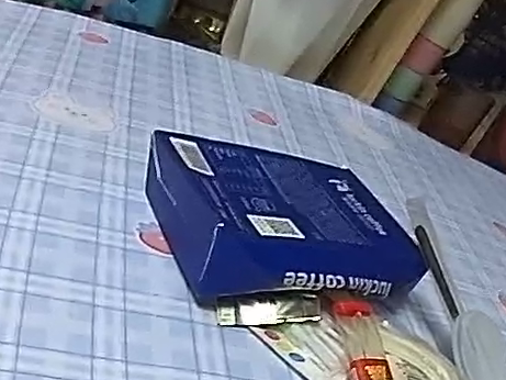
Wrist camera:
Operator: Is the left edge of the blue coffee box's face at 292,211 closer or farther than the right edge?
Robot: closer
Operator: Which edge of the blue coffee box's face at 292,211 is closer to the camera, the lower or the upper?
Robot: the lower edge
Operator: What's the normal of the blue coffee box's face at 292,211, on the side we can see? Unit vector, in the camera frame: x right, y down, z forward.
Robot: x=0.38, y=-0.83, z=-0.40
